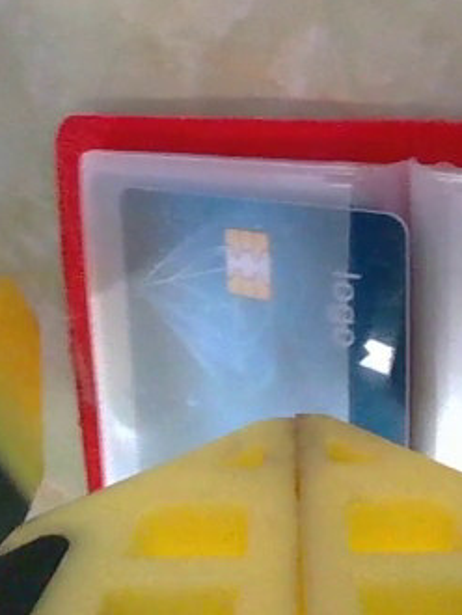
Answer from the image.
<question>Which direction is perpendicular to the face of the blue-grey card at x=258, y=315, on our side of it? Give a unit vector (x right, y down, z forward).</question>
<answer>[-0.61, 0.30, -0.73]</answer>
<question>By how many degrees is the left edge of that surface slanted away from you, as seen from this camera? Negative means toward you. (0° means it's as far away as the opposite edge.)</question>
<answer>38</answer>
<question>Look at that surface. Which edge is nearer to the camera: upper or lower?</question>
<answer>The upper edge.</answer>
